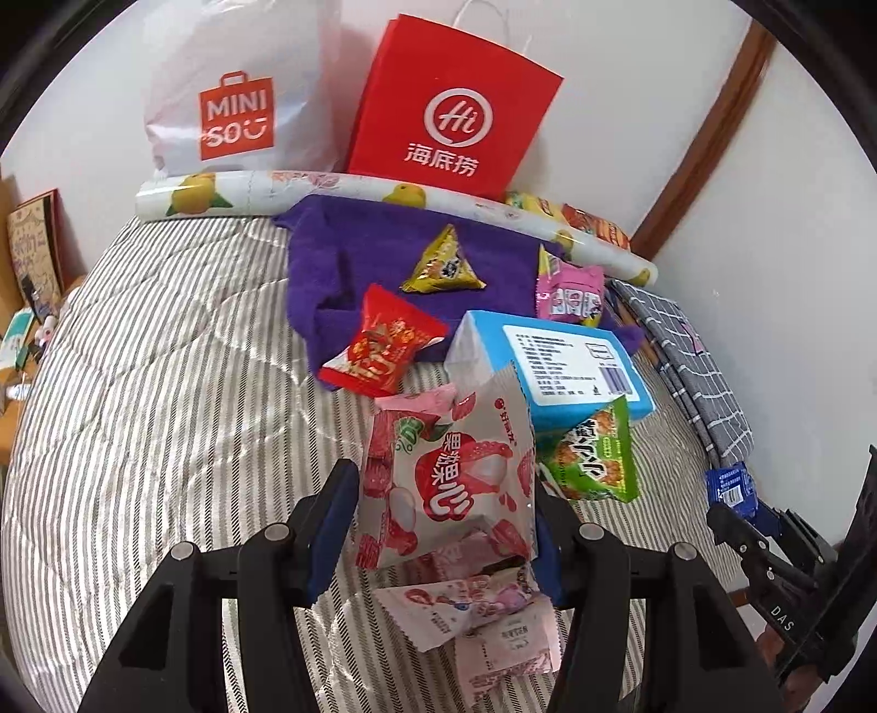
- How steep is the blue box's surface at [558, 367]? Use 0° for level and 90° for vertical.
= 1 degree.
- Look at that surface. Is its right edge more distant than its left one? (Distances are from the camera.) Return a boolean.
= True
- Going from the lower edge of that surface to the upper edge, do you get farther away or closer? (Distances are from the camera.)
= Farther away.
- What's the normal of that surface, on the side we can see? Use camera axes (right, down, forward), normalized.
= [0.32, -0.64, -0.70]
